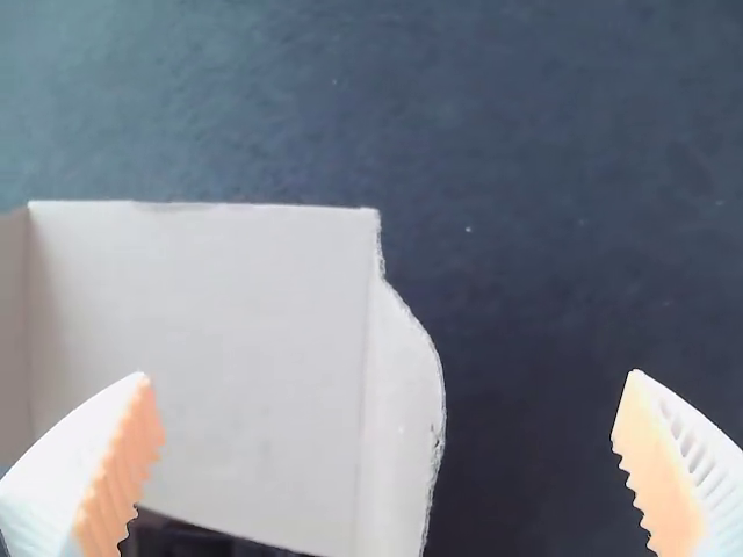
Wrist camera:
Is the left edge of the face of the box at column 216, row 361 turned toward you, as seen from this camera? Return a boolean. False
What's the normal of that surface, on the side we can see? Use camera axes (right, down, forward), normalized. [-0.27, 0.06, -0.96]
